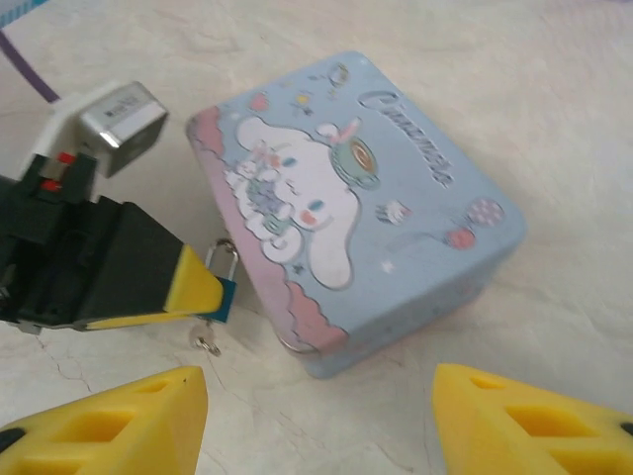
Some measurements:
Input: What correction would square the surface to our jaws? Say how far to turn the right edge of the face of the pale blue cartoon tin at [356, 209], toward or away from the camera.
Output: turn it 8 degrees away from the camera
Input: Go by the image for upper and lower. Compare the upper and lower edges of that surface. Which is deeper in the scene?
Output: upper
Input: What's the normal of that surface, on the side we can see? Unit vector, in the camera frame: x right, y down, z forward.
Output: x=-0.14, y=-0.49, z=-0.86
